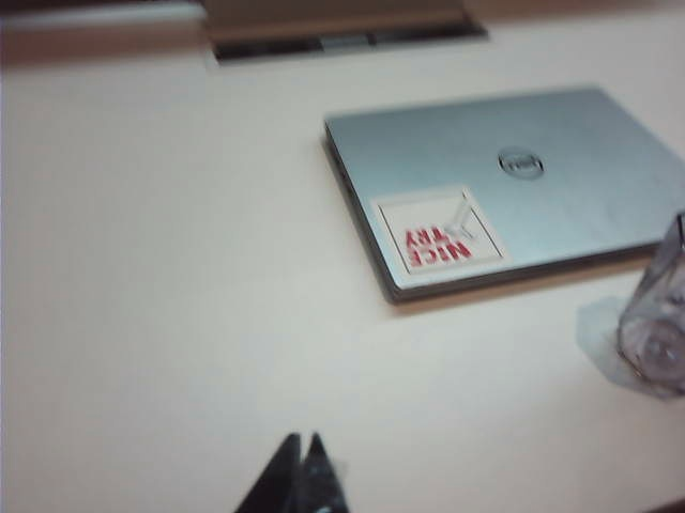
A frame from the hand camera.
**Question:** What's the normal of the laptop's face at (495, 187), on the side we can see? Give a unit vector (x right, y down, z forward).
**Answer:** [0.04, -0.66, -0.75]

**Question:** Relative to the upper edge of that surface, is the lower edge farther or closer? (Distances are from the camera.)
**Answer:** Closer

